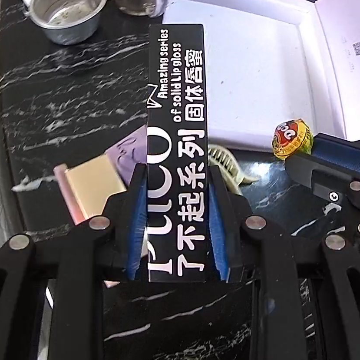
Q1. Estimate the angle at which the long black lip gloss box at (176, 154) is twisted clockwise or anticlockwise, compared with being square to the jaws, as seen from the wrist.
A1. Anticlockwise by 1°.

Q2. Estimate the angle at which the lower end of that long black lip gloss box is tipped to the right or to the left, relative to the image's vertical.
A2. To the right by 1°.

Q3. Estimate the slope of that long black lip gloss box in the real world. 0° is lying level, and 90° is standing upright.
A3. 13°.

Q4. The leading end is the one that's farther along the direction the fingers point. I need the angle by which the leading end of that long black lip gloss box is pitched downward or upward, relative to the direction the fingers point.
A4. Upward by 64°.

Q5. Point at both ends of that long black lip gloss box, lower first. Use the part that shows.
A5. (178, 283) and (175, 23)

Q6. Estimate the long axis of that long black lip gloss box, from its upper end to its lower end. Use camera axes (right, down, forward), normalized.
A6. x=0.01, y=1.00, z=0.10

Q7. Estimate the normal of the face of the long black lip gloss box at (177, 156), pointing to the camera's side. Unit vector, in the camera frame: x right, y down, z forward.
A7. x=0.08, y=0.09, z=-0.99

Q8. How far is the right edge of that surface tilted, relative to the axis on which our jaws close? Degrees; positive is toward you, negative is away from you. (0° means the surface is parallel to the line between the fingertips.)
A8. -3

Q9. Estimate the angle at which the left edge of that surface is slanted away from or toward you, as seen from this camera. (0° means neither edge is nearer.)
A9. Toward me by 4°.

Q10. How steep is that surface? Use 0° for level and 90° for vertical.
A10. 14°.

